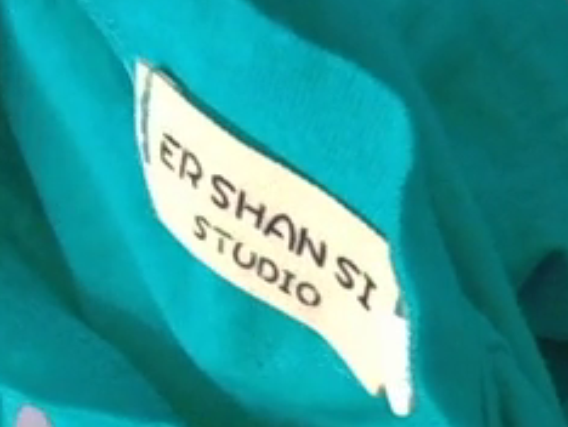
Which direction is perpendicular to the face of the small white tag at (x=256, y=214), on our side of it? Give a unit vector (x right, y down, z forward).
(-0.76, 0.22, -0.62)

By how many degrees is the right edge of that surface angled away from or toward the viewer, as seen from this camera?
Toward by 52°.

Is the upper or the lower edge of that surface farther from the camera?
Lower.

